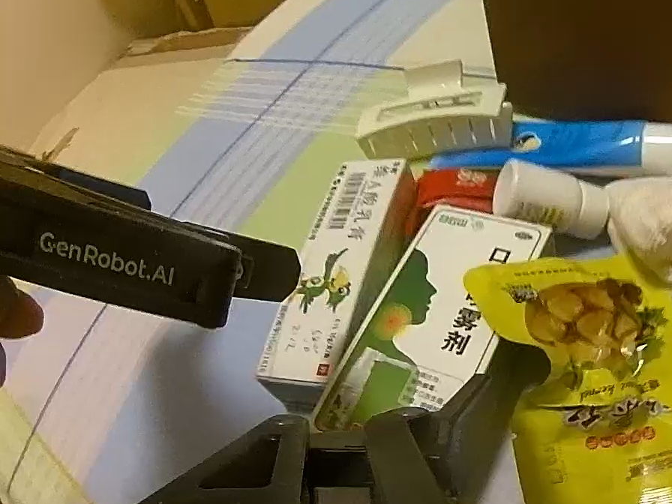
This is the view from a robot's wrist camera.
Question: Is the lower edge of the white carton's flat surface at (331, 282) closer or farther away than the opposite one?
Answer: closer

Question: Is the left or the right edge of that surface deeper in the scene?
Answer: the left edge

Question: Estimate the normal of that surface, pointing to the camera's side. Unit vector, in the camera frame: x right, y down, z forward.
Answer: [-0.38, -0.63, -0.67]

